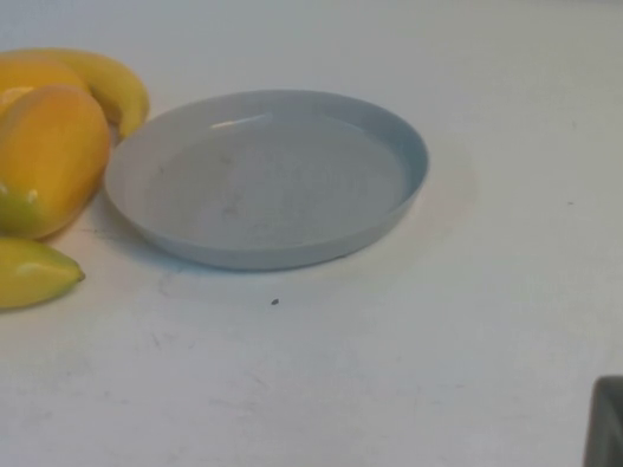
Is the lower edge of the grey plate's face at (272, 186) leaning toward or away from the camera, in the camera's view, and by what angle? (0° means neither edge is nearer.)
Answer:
58° toward the camera
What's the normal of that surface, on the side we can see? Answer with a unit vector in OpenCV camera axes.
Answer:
(-0.04, -0.81, -0.59)
